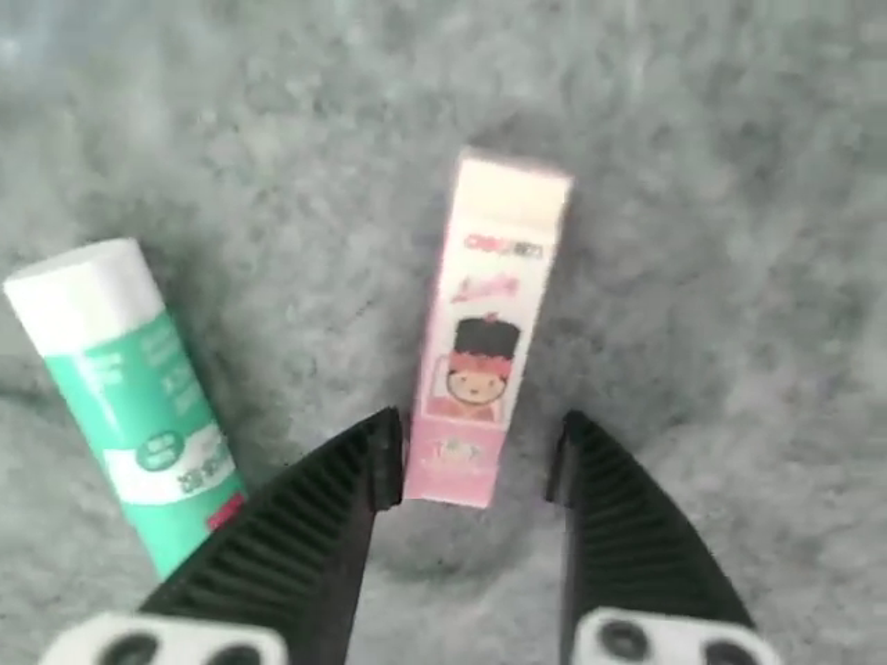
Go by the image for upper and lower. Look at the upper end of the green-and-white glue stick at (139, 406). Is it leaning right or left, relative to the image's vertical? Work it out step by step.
Ends: upper (64, 252); lower (210, 552)
Result: left
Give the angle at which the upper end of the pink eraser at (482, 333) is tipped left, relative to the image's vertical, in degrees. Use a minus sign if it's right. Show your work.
Ends: upper (518, 159); lower (448, 507)
Result: -11
